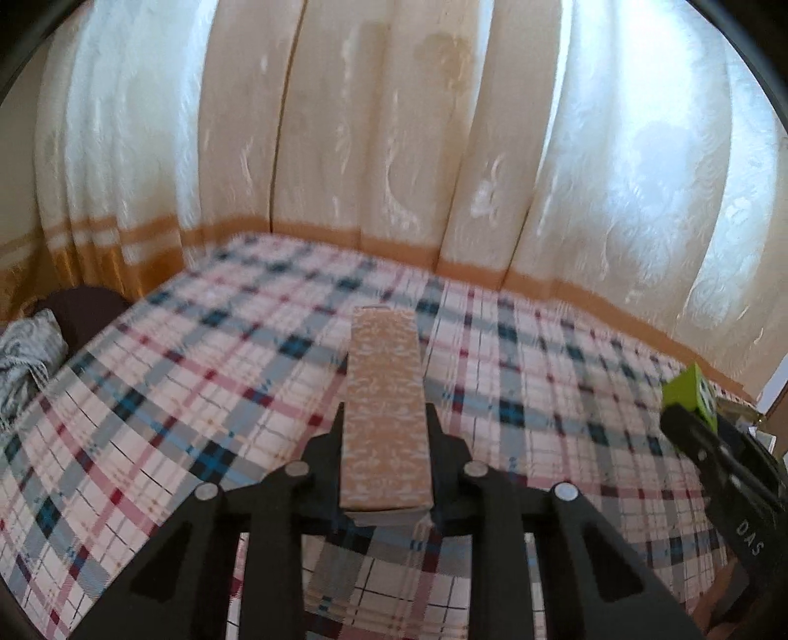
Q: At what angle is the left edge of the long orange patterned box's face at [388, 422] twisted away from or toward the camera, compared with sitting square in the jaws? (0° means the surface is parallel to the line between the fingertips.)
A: 0°
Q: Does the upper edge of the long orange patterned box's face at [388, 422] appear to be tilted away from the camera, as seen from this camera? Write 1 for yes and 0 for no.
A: 1
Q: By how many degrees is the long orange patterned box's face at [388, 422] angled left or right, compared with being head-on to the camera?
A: Right by 2°
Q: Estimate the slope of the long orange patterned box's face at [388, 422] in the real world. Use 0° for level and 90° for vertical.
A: 13°
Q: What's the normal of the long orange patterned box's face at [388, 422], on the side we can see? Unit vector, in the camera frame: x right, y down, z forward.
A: [0.04, -0.70, -0.71]
